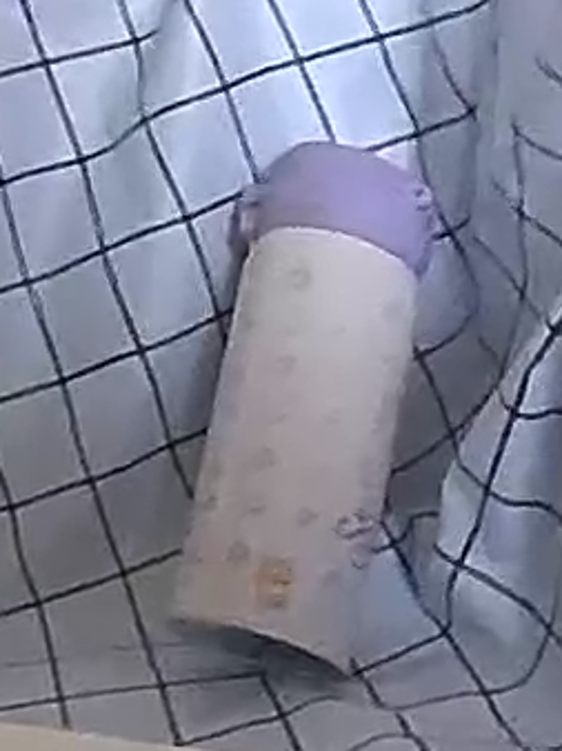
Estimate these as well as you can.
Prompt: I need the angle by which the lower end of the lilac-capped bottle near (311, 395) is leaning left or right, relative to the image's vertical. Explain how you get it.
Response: Ends: lower (264, 645); upper (349, 146)
Result: 10° left.

